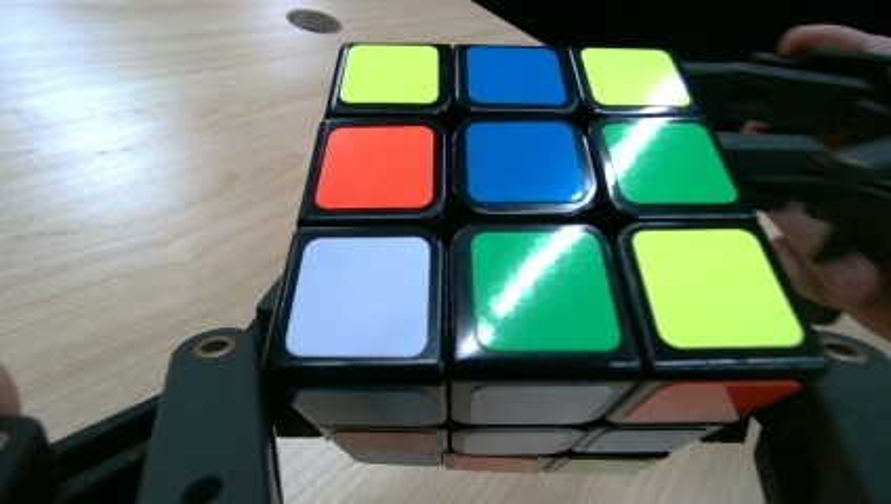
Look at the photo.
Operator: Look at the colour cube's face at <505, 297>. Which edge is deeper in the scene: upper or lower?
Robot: upper
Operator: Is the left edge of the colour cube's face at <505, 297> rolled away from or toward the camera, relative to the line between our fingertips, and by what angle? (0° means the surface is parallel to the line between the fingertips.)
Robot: away by 1 deg
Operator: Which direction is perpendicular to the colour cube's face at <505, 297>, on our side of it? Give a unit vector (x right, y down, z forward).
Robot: [-0.02, -0.51, -0.86]
